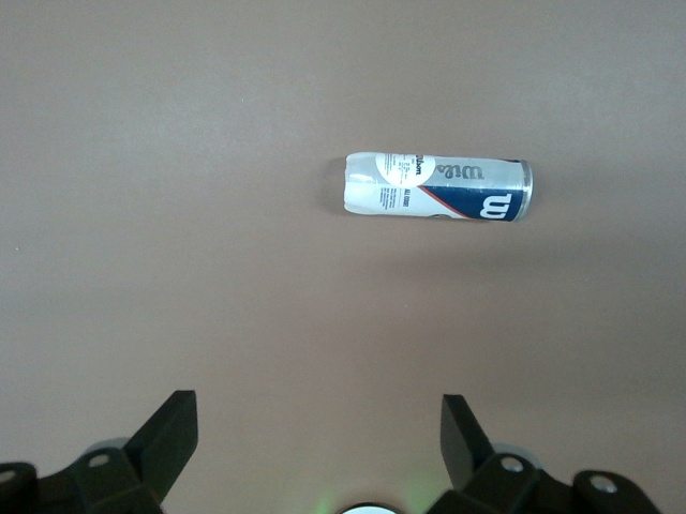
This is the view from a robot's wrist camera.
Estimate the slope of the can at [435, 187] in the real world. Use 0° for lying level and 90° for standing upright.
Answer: 0 deg.
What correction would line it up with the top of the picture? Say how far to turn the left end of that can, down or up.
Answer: Turn it down by 1 deg.
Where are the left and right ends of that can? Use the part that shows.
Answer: [345, 185] and [532, 189]
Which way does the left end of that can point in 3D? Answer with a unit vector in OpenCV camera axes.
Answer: x=-1.00, y=-0.03, z=0.02
